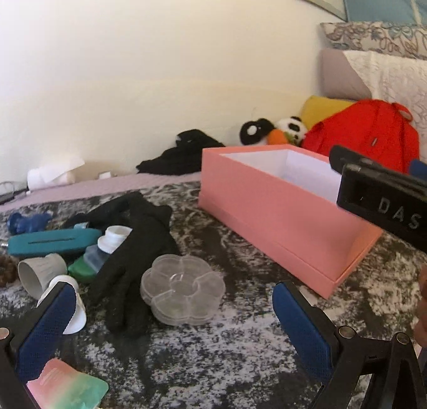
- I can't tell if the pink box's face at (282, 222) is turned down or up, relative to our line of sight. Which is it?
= down
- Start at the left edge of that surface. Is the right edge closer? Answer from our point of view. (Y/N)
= Y
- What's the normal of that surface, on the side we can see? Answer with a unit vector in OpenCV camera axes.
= (-0.79, 0.25, -0.56)
